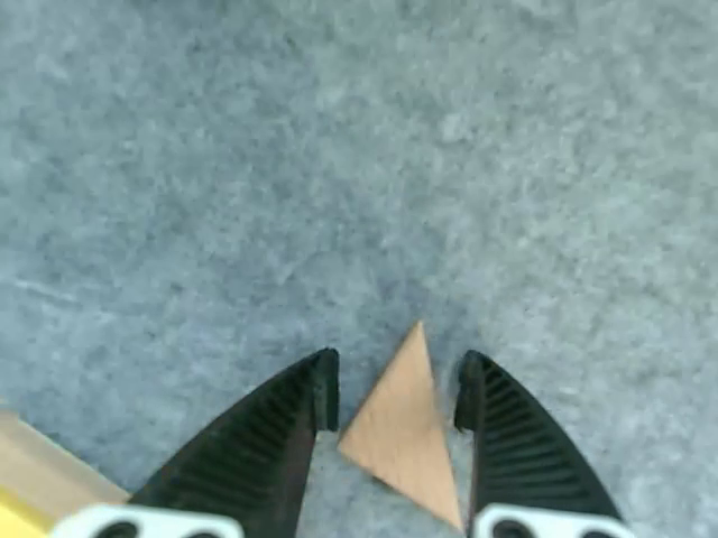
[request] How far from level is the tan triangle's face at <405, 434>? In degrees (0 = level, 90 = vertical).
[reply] 1°
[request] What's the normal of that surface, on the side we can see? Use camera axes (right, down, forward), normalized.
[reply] [-0.03, 0.01, -1.00]
